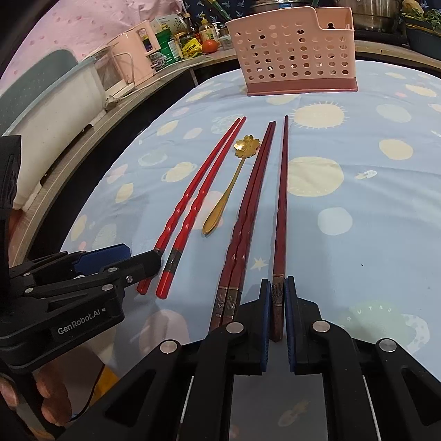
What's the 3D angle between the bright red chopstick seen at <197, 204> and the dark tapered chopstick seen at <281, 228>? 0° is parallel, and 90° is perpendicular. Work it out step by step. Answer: Ends: upper <245, 116>; lower <160, 298>
Axis, lower to upper (right, down, forward): [0.31, -0.81, 0.49]
Other ends: upper <287, 115>; lower <275, 341>
Other axis, lower to upper: [0.20, -0.81, 0.56]
Result: 7°
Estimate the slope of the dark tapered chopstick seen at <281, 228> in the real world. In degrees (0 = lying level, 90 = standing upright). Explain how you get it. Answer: Ends: upper <287, 115>; lower <275, 341>
Axis, lower to upper (right, down, forward): [0.20, -0.81, 0.56]
Up: [-0.39, -0.58, -0.72]
Result: 1°
